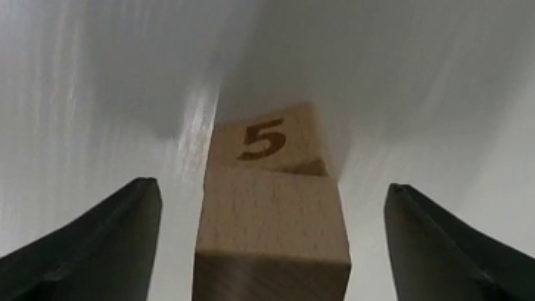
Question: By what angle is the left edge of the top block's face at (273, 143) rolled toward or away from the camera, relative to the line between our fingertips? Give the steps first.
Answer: Normal (right, down, forward): x=-0.22, y=-0.82, z=-0.53
Line between the fingertips: x=1.00, y=-0.01, z=-0.01
Result: away by 12°

